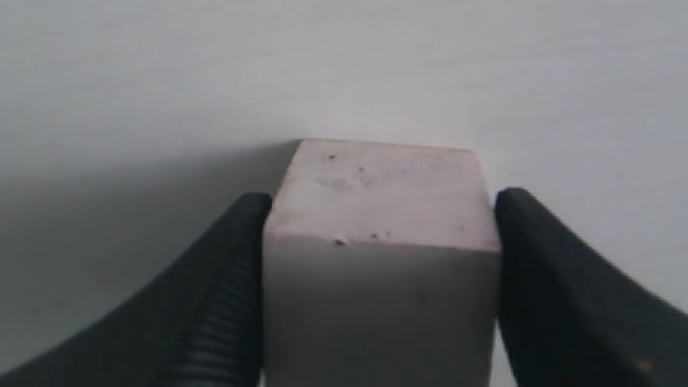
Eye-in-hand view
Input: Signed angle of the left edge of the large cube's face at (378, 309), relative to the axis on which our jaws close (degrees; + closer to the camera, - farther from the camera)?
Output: -2
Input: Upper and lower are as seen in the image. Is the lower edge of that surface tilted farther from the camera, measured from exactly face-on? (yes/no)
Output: Yes.
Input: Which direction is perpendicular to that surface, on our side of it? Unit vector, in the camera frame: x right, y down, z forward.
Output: (-0.08, 0.43, -0.90)
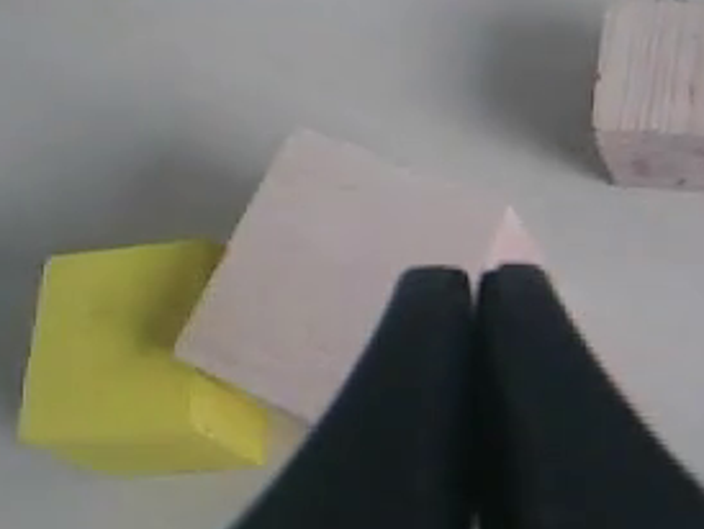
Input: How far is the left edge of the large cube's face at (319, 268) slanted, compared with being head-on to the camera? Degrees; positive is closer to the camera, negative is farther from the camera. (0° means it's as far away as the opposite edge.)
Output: -22
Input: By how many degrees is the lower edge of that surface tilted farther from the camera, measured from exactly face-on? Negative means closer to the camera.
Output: -19
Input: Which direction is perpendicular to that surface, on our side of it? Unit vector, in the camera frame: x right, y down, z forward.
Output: (-0.33, -0.31, -0.89)
